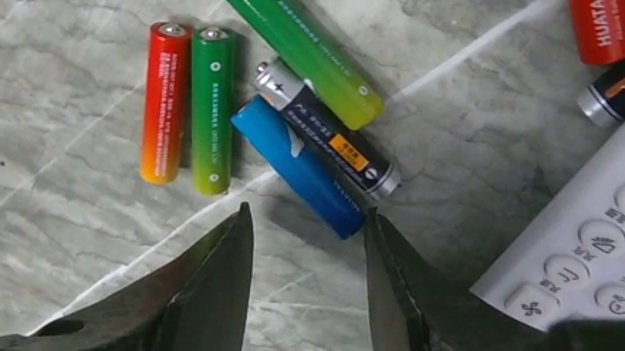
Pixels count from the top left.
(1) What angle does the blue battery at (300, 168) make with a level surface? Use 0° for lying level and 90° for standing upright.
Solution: 1°.
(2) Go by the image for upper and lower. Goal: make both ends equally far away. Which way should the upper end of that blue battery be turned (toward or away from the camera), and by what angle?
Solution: Turn it away from the camera by 13°.
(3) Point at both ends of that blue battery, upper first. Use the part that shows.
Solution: (243, 106) and (357, 230)
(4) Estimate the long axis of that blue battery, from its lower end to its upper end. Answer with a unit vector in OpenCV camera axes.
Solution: x=-0.65, y=-0.72, z=-0.25
